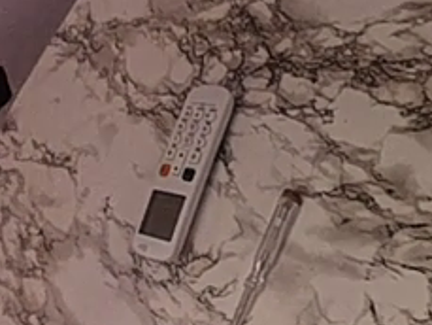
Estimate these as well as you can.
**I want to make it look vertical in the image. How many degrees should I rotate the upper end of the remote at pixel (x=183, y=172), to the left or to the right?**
turn it 20° to the left

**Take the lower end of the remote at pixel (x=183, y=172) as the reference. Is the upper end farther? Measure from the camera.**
yes

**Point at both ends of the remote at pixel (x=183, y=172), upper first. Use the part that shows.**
(x=217, y=85) and (x=152, y=260)

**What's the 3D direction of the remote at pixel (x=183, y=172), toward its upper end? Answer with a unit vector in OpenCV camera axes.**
x=0.34, y=-0.91, z=0.24

